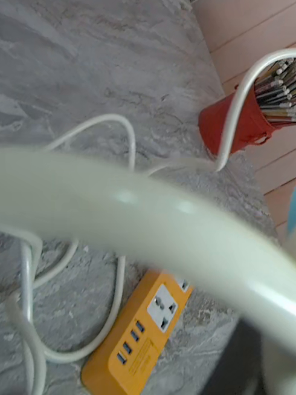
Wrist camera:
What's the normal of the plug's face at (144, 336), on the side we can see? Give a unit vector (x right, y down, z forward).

(0.69, -0.32, -0.64)

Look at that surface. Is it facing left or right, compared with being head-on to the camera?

Right.

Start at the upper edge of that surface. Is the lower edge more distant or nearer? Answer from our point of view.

Nearer.

